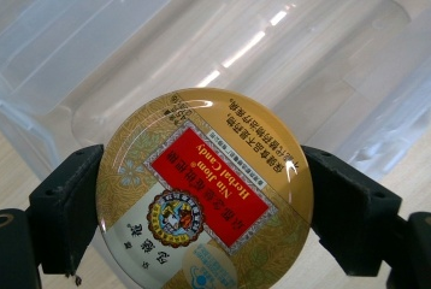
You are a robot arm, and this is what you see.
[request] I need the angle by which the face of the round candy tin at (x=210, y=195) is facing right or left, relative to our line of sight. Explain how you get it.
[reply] Normal (right, down, forward): x=0.11, y=-0.07, z=-0.99
Result: right by 5°
